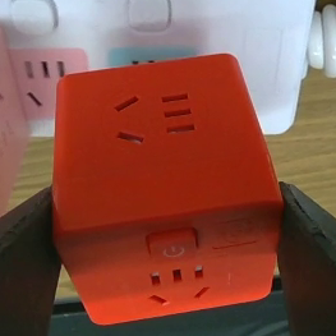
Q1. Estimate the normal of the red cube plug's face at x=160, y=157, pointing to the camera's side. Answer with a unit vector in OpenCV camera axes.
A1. x=-0.06, y=-0.60, z=-0.79

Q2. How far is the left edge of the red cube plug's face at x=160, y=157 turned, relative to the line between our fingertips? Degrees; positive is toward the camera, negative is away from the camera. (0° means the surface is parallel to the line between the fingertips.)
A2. -1

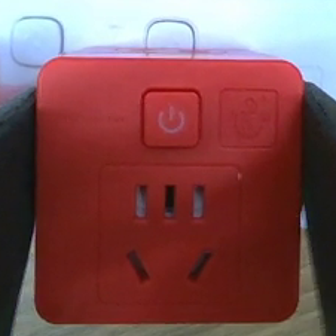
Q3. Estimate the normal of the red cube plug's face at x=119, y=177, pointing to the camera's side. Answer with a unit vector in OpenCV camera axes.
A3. x=0.01, y=0.20, z=-0.98

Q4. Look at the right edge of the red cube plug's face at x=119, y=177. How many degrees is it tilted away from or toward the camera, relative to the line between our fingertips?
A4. away by 3°

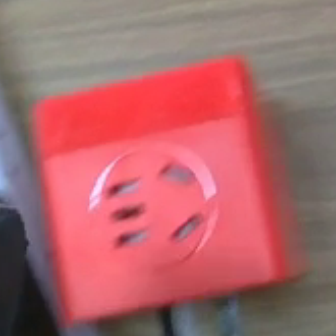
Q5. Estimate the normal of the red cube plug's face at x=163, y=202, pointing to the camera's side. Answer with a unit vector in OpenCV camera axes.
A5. x=-0.25, y=-0.12, z=-0.96

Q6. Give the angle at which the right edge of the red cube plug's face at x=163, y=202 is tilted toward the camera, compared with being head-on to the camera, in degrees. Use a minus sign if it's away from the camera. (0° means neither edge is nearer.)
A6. 15

